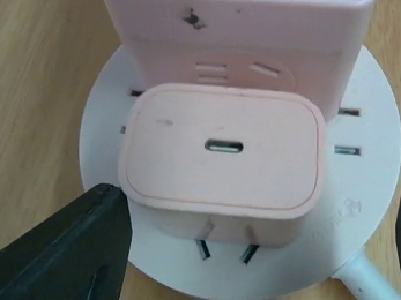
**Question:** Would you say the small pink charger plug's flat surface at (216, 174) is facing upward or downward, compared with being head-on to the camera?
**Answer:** up

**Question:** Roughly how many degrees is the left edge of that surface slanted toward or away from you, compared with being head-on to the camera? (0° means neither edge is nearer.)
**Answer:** away by 3°

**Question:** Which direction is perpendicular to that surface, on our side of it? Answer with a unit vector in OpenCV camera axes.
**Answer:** [-0.08, -0.30, -0.95]

